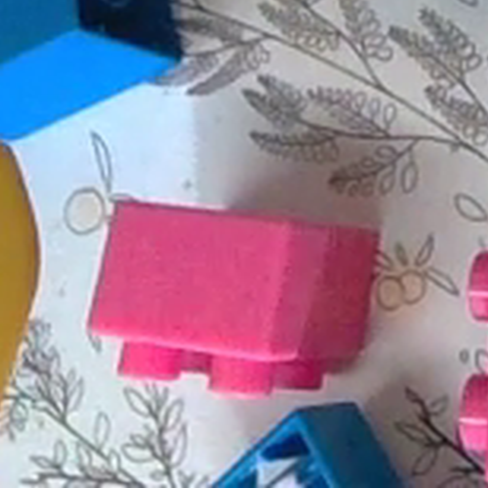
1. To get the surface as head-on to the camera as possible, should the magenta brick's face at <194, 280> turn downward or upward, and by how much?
Turn it downward by 7 degrees
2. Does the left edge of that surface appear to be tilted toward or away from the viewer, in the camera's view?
Away from the viewer
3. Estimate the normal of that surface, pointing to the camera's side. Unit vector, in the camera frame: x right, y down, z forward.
(-0.49, -0.12, -0.86)
